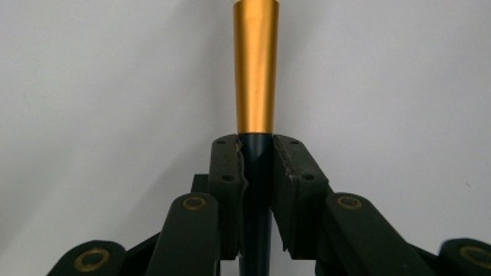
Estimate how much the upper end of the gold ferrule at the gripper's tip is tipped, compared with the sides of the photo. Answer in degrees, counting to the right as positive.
1
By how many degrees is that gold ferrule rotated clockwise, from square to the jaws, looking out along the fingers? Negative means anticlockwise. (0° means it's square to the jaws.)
0
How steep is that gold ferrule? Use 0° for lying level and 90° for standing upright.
10 degrees
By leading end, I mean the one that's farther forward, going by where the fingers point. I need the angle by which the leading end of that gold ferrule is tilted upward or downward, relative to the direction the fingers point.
Upward by 75 degrees
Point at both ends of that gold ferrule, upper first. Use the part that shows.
<256, 0> and <254, 132>
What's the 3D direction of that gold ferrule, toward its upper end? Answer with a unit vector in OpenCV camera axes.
(0.01, -1.00, 0.03)
